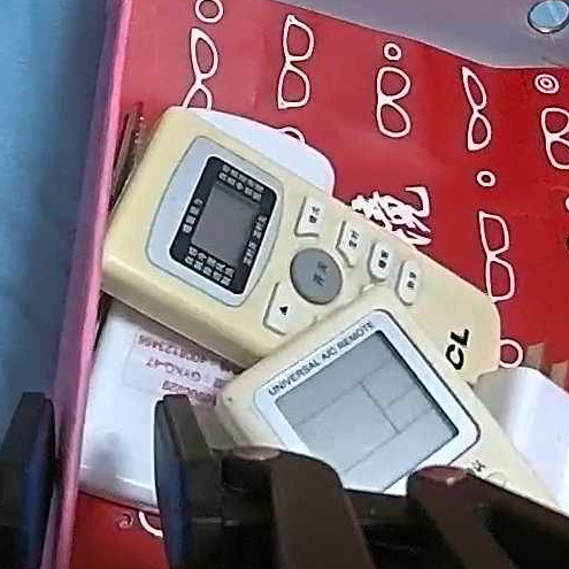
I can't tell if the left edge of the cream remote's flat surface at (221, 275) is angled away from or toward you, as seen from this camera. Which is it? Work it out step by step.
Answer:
Normal (right, down, forward): [0.46, -0.40, -0.80]
Result: toward
